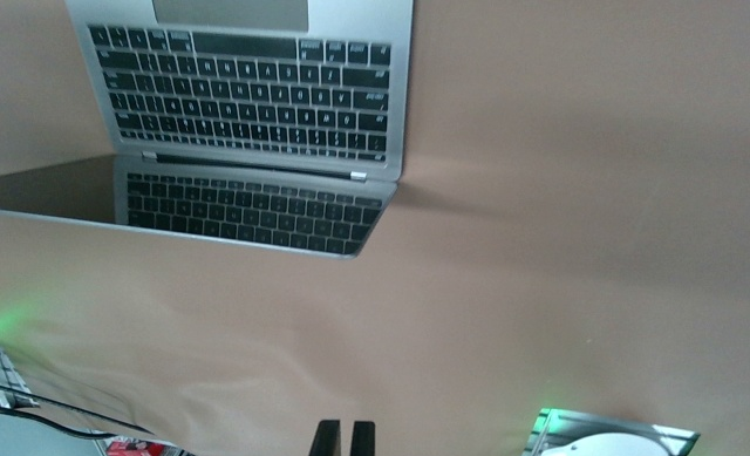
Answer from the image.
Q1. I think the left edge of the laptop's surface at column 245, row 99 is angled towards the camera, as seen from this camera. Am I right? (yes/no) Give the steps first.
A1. Normal (right, down, forward): (-0.18, 0.47, -0.86)
Result: no

